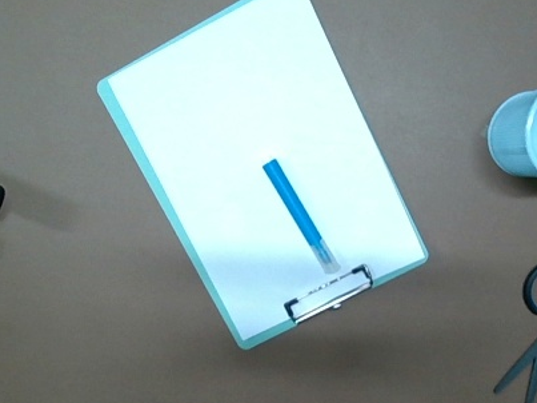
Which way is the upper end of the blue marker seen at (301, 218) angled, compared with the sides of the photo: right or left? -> Left
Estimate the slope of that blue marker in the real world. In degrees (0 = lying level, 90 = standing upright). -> 4°
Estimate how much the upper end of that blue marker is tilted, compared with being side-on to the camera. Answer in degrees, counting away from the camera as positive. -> -7
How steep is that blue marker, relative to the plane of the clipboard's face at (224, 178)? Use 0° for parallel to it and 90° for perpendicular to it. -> 4°
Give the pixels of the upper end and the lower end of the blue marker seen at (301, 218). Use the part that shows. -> (268, 162) and (334, 272)
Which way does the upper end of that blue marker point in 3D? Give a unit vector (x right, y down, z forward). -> [-0.52, -0.85, -0.07]
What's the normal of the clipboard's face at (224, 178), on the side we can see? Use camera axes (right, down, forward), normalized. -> [-0.09, 0.04, -0.99]
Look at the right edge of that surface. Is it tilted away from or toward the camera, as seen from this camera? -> Toward
